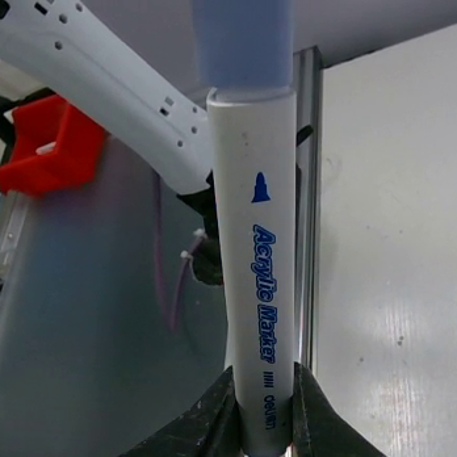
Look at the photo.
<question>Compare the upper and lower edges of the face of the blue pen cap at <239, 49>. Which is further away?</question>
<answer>Lower.</answer>
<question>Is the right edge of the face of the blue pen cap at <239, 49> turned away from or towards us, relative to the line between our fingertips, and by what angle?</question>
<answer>8 deg away.</answer>
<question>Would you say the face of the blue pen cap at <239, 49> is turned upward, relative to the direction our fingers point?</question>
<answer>Yep.</answer>
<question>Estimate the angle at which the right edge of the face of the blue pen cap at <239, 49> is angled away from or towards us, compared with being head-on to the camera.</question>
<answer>3 deg away.</answer>
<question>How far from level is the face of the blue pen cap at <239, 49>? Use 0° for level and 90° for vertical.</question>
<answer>71 deg.</answer>
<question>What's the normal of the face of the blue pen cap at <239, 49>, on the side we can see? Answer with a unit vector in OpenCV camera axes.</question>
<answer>[0.03, 0.50, -0.86]</answer>
